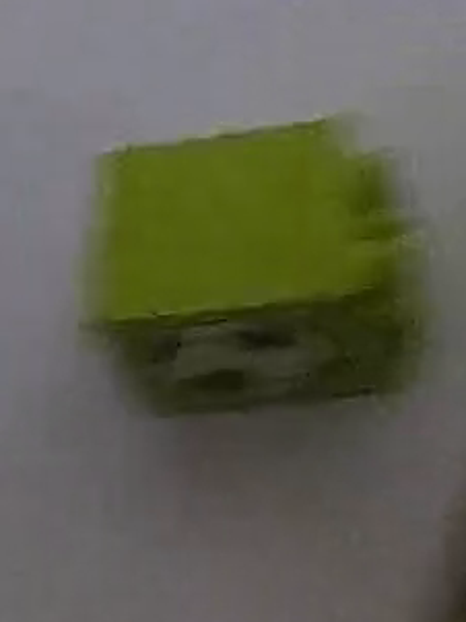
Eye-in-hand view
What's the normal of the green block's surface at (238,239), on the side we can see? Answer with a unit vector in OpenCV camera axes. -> (-0.27, -0.44, -0.86)
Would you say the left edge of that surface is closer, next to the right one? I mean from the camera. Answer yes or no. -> no
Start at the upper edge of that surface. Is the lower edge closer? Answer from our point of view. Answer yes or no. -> yes
